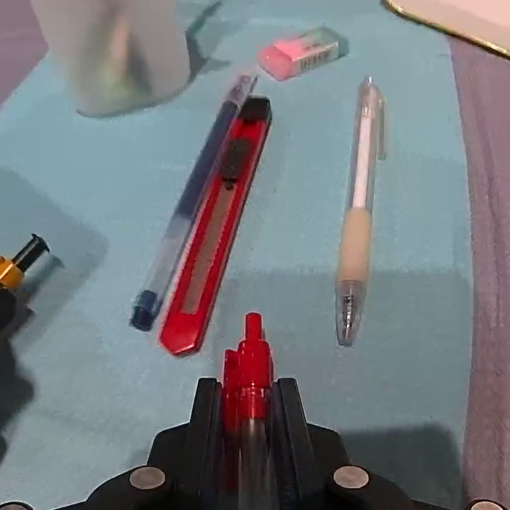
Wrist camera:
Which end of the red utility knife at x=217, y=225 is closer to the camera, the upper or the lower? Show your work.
Ends: upper x=260, y=96; lower x=177, y=355
Axis, lower to upper (right, down, forward): (0.22, -0.84, 0.49)
Result: Lower

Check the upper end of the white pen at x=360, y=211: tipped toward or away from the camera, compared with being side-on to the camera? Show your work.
Ends: upper x=373, y=77; lower x=340, y=344
Axis, lower to upper (right, down, forward): (0.24, -0.82, 0.52)
Result: Away

